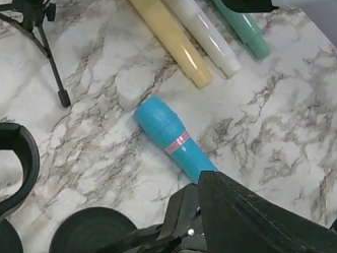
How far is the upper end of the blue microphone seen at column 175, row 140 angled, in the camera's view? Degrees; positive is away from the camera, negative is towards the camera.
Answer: -11
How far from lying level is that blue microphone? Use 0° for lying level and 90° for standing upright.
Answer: 7 degrees
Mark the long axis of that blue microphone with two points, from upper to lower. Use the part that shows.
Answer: column 142, row 104 and column 208, row 178
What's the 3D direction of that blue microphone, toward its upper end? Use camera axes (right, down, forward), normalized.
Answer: x=-0.65, y=-0.74, z=-0.15
